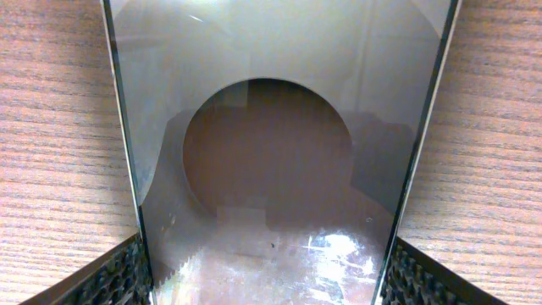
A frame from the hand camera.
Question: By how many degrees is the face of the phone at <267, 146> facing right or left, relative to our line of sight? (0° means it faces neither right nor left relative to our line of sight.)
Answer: 2° left

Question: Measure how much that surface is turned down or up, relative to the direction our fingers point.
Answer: 6° up

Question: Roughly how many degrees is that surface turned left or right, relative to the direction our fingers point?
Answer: 1° left

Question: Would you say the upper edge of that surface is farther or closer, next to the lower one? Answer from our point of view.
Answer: closer

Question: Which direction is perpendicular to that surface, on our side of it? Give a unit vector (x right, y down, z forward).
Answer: (-0.02, 0.35, -0.94)

